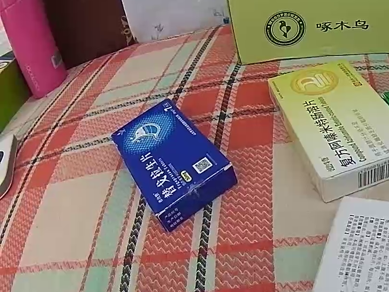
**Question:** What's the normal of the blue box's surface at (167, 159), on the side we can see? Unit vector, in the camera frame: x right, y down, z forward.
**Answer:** (-0.31, -0.73, -0.61)

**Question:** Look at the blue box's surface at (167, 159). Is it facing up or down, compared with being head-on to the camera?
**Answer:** up

